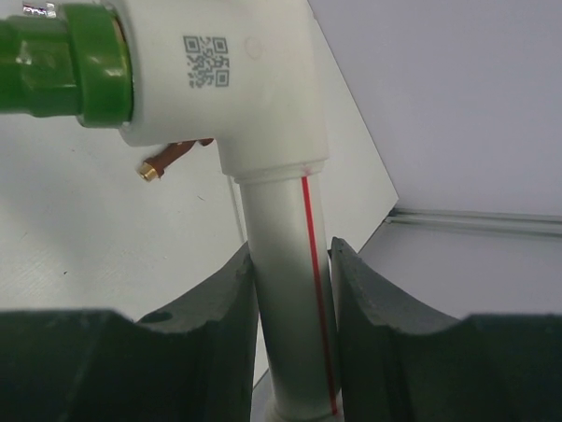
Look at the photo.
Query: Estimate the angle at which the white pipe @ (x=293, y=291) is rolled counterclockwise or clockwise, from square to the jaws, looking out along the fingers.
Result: 10 degrees CCW
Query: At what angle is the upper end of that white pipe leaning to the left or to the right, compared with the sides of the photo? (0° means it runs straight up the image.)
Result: 8 degrees left
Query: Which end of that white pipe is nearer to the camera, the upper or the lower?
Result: Upper
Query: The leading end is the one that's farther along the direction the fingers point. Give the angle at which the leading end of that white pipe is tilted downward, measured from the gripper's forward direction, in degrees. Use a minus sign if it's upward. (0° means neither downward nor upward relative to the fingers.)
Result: -45
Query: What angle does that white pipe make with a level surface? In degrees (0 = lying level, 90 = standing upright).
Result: 2 degrees
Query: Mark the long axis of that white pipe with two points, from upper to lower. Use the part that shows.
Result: (x=278, y=180) and (x=311, y=419)
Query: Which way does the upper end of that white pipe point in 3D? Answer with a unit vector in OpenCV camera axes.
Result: x=-0.14, y=-0.98, z=-0.12
